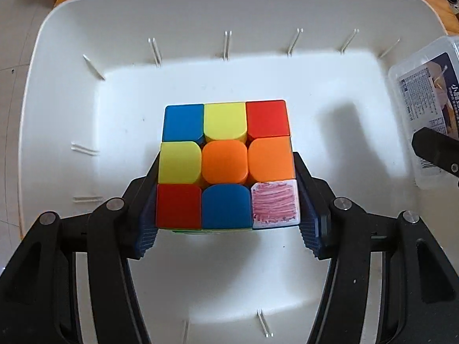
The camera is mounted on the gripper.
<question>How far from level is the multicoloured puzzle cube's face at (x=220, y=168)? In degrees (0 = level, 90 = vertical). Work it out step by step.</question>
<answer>Normal (right, down, forward): x=-0.04, y=-0.26, z=-0.97
Up: x=0.07, y=-0.05, z=-1.00
Result: 14°</answer>
